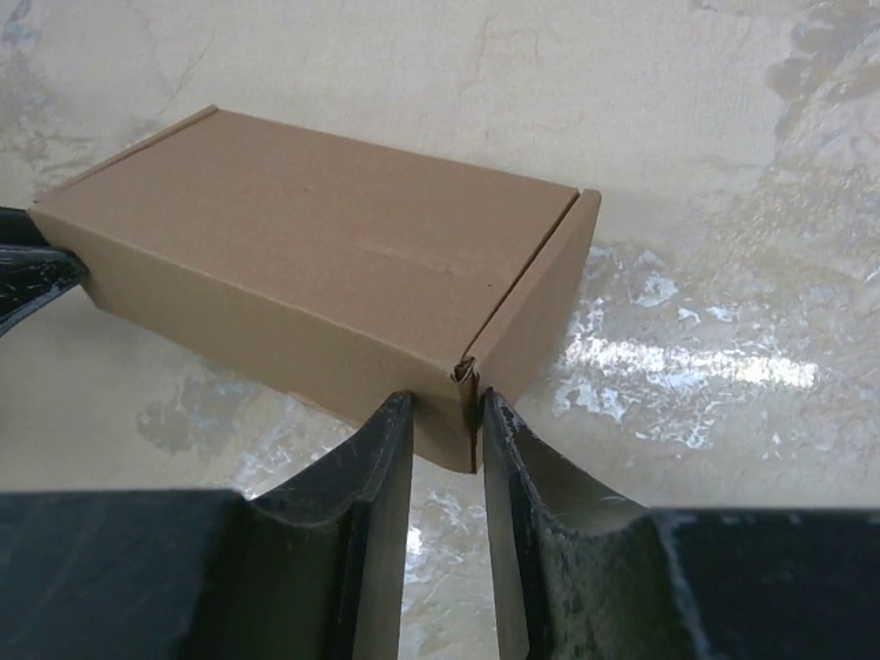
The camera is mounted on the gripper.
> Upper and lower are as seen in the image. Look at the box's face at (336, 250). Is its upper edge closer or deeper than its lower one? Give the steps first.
Normal (right, down, forward): [-0.06, -0.69, -0.73]
Result: Deeper.
